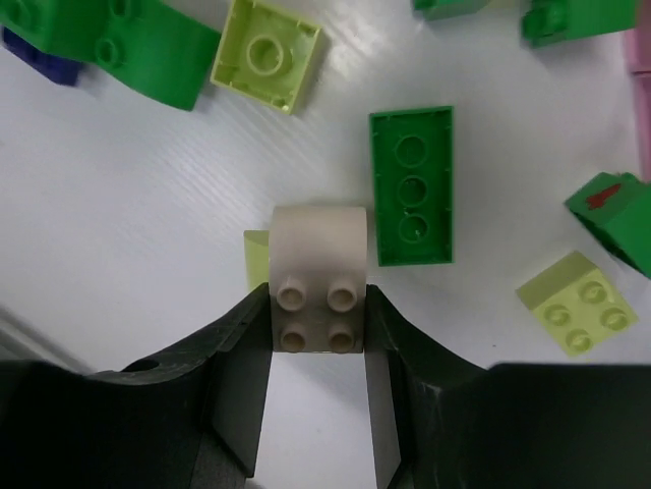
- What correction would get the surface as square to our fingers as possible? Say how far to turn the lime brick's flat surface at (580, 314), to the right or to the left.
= Turn it 6° right.
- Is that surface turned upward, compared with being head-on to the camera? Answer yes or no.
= No.
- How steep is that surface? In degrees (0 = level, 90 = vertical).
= 3°.
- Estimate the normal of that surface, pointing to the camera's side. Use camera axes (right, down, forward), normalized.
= (-0.12, 0.31, -0.94)
